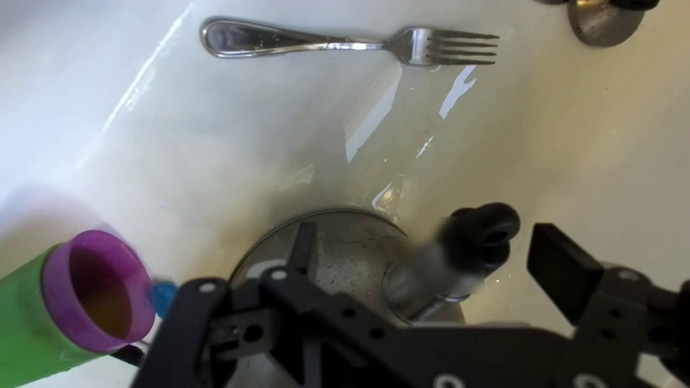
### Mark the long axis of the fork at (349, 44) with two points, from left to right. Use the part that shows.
(201, 35) and (496, 52)

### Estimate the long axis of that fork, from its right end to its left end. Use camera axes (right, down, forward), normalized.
(-0.96, 0.05, -0.28)

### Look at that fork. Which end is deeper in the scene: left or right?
right

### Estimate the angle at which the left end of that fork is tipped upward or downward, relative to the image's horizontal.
3° up

